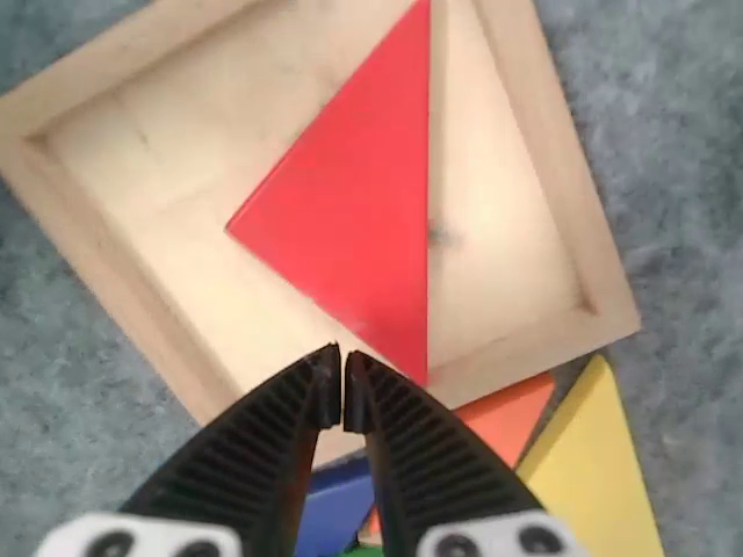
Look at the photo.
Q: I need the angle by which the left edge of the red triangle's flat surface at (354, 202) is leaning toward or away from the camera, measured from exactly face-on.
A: away by 3°
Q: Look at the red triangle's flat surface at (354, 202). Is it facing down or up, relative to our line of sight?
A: down
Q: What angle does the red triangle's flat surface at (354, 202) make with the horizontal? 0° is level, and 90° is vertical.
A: 2°
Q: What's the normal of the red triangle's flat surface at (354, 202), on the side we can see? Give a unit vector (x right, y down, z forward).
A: [-0.02, 0.40, -0.92]
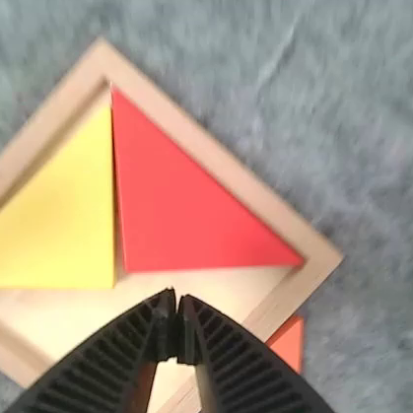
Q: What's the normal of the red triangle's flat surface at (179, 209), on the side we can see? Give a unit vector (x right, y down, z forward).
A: [0.05, 0.11, -0.99]
